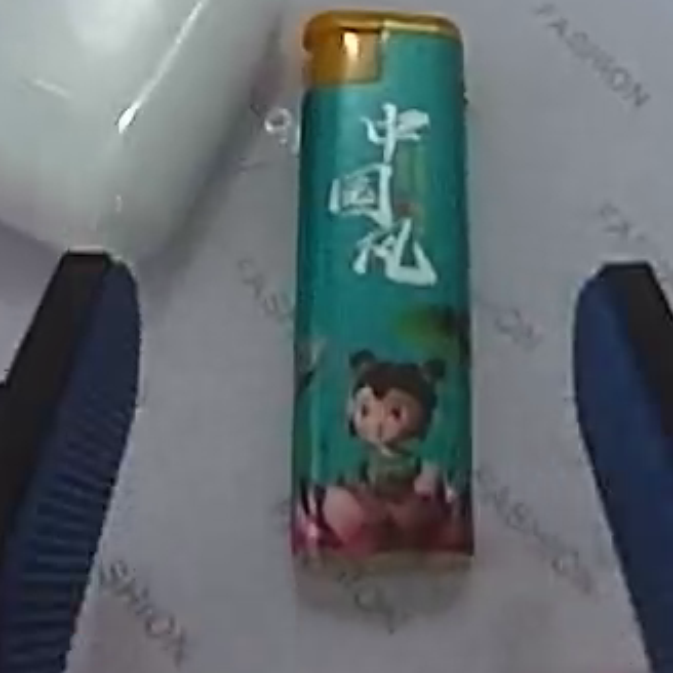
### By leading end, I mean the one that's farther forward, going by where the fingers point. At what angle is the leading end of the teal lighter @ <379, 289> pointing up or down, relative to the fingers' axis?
42 degrees up

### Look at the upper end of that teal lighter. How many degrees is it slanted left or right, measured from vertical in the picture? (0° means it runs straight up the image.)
2 degrees right

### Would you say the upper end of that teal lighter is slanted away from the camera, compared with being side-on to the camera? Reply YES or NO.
YES

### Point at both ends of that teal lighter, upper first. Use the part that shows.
<388, 9> and <369, 567>

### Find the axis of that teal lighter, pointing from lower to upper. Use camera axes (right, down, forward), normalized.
[0.04, -0.96, 0.28]

